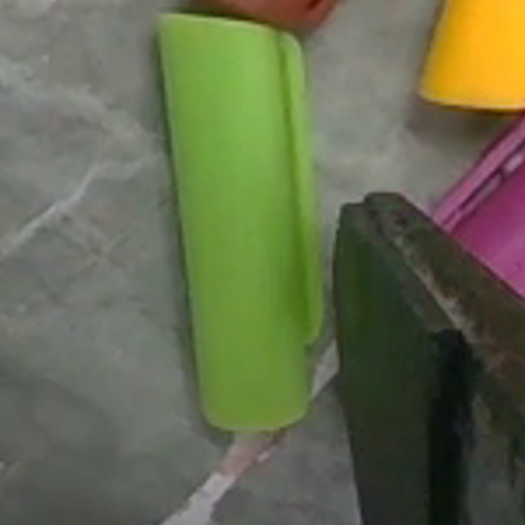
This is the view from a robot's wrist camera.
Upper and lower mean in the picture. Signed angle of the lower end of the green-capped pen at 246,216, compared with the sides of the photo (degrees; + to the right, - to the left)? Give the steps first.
Ends: lower 268,429; upper 225,10
Result: 6
